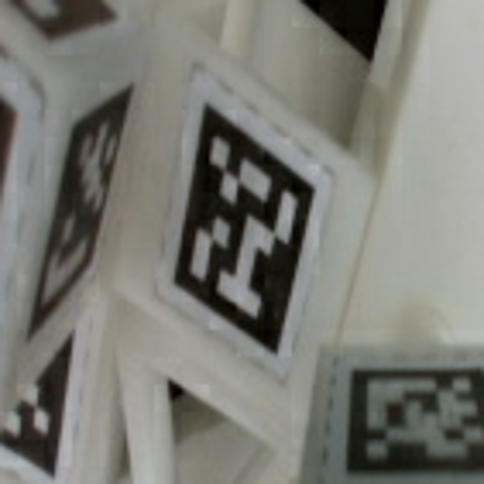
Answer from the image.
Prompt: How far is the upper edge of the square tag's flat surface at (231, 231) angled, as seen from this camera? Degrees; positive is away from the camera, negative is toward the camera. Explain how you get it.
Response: Normal (right, down, forward): (-0.21, 0.26, -0.94)
Result: -15

